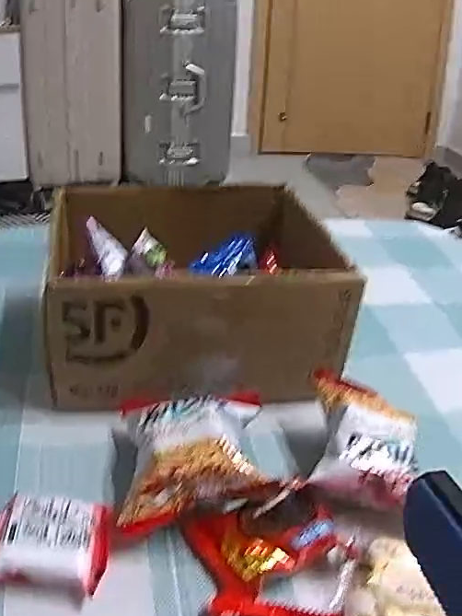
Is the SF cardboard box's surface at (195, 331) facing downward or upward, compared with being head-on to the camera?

down

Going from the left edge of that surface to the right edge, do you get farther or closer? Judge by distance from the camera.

farther

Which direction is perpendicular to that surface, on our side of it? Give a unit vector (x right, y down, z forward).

[0.19, 0.51, -0.84]

